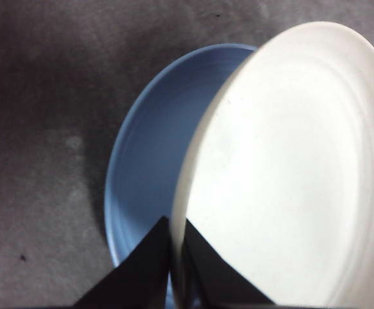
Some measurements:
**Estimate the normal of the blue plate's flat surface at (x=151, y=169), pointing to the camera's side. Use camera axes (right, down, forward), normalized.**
x=0.63, y=0.03, z=-0.78

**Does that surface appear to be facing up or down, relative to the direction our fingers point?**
up

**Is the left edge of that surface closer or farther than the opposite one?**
closer

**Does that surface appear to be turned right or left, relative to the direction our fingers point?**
right

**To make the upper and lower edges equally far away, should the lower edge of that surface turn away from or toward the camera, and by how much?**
turn it 5° toward the camera

